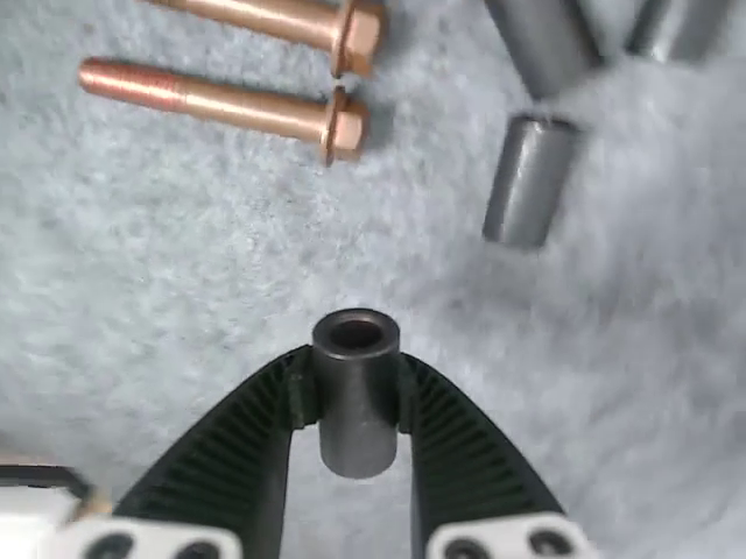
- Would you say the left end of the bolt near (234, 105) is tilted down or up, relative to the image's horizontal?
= Up.
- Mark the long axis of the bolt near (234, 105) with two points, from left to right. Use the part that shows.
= (79, 71) and (366, 134)
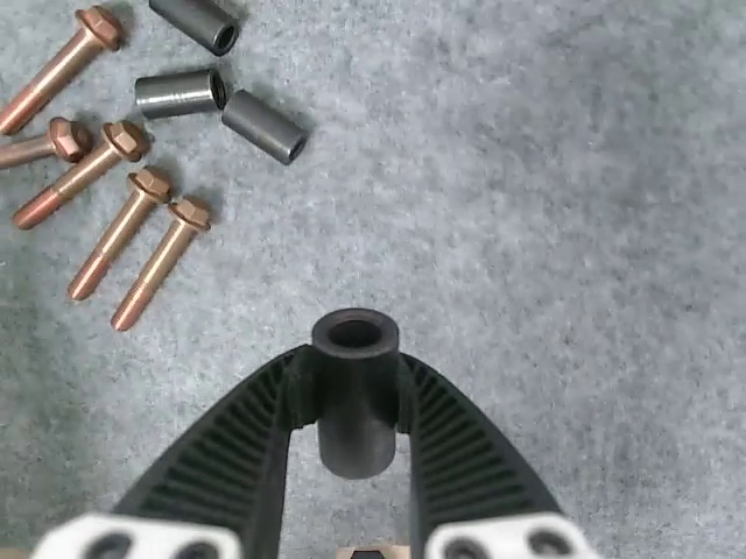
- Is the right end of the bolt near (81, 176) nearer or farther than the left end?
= Nearer.
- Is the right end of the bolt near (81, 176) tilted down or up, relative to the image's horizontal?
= Up.
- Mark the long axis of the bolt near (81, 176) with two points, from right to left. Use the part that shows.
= (140, 129) and (18, 226)
